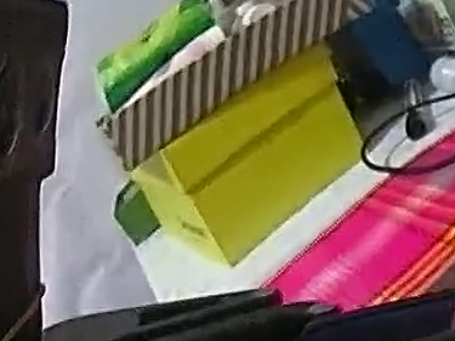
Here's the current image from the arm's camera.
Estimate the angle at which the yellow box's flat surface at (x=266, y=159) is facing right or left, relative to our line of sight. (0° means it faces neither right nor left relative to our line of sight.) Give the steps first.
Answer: Normal (right, down, forward): x=0.26, y=0.08, z=-0.96
Result: Right by 18°.
